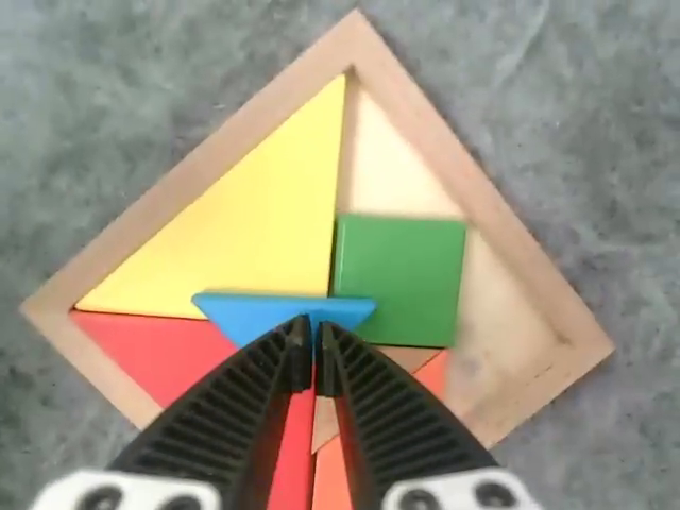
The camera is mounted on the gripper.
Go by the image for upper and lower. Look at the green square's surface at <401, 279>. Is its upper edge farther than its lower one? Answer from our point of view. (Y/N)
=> N
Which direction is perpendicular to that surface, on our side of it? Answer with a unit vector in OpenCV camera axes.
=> x=0.03, y=0.11, z=-0.99
